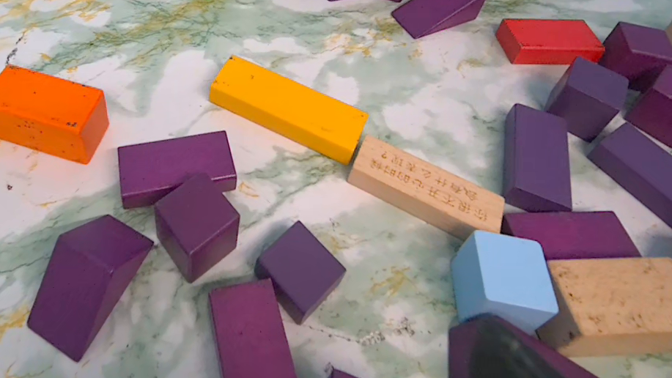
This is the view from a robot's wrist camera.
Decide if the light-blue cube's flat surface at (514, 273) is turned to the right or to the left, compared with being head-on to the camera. Right.
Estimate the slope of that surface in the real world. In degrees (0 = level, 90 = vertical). 1°.
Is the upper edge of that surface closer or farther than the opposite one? Farther.
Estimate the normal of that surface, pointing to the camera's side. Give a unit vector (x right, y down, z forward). [0.24, -0.51, -0.83]
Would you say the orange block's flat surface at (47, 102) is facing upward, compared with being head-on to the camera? Yes.
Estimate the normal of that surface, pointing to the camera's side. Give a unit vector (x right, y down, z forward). [0.23, -0.50, -0.84]
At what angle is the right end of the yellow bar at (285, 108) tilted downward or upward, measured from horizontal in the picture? 24° down.
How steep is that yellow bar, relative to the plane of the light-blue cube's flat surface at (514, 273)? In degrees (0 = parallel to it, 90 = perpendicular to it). 1°.
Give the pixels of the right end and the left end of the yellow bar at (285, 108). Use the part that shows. (358, 141) and (215, 76)
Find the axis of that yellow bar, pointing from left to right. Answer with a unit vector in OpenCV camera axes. [0.92, 0.40, -0.01]
